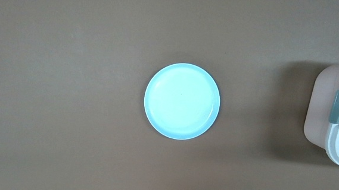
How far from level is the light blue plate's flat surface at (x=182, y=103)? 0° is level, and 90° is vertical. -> 1 degree
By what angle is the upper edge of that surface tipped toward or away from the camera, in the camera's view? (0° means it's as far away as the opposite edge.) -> 5 degrees toward the camera
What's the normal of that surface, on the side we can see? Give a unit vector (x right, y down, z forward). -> [-0.01, 0.05, -1.00]
